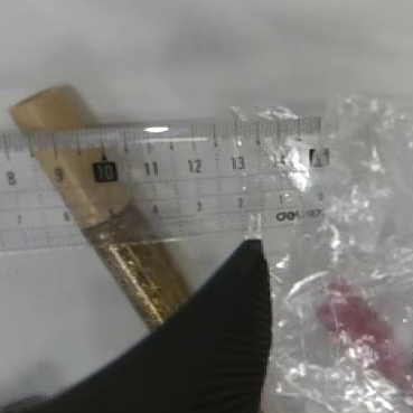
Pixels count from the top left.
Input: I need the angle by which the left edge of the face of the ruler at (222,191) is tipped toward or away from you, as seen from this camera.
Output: Away by 8 deg.
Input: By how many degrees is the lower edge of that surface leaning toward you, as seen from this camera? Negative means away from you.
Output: -23
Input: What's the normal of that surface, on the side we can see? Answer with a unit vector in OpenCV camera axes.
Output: (-0.16, 0.41, -0.90)
